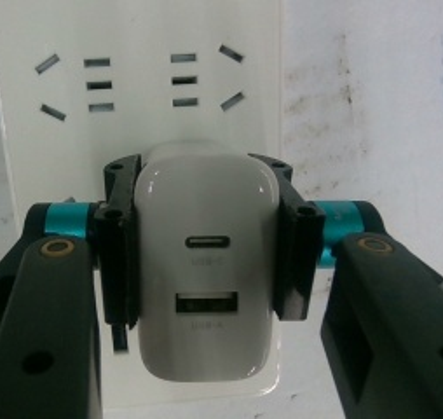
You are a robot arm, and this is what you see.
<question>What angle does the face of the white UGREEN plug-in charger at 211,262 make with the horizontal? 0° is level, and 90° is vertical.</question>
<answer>3 degrees</answer>
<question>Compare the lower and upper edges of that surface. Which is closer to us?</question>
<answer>upper</answer>
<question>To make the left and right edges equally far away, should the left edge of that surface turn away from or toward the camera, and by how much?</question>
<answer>turn it away from the camera by 8 degrees</answer>
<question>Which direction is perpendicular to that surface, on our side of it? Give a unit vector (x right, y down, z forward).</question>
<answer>[0.15, 0.22, -0.96]</answer>
